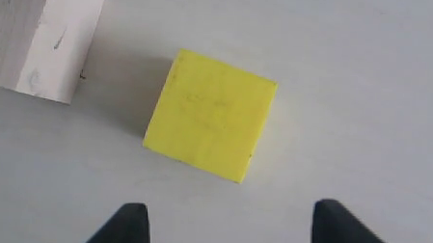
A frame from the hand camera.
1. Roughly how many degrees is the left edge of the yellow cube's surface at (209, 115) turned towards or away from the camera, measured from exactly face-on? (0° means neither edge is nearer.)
away from the camera by 5 degrees
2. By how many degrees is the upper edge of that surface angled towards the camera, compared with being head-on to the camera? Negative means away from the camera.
-4
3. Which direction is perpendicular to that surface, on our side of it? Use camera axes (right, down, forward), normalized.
(-0.06, -0.06, -1.00)
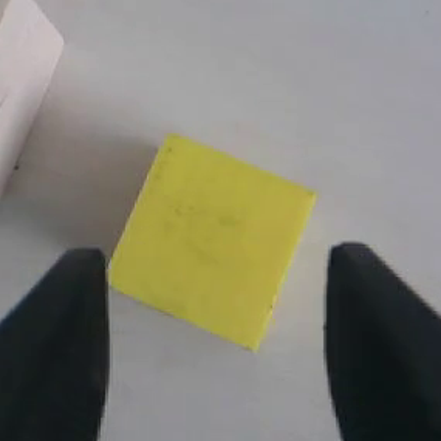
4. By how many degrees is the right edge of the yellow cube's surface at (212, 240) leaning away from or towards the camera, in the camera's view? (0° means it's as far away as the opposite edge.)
towards the camera by 3 degrees
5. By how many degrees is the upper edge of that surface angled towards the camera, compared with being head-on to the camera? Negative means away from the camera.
-2
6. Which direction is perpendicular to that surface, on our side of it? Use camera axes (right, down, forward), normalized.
(-0.04, -0.06, -1.00)
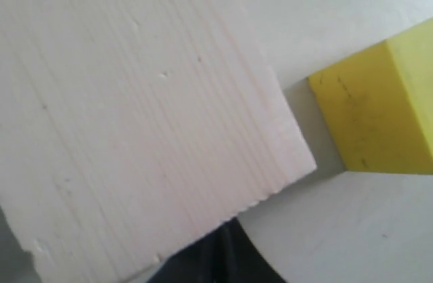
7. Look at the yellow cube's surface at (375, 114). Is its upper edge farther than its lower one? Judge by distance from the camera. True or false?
false
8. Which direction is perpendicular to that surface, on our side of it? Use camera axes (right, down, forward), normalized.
(-0.87, 0.40, -0.28)
